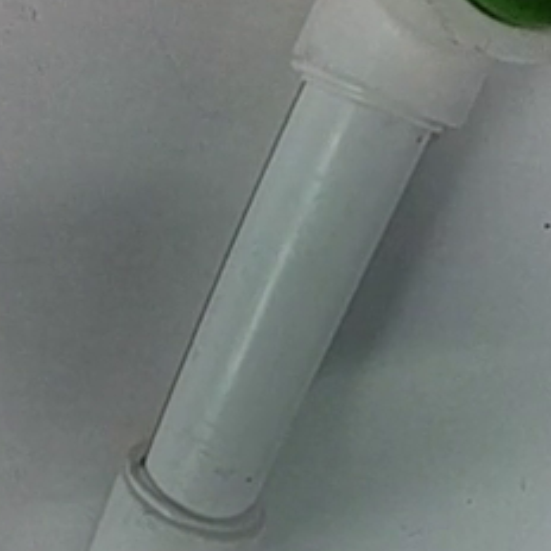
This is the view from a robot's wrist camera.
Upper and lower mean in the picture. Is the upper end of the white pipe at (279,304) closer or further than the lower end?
Closer.
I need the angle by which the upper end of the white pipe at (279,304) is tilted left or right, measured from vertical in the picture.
Right by 26°.
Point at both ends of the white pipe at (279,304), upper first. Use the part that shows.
(377,103) and (185,507)
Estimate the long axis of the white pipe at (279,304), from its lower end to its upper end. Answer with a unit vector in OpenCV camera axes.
(0.41, -0.87, -0.26)
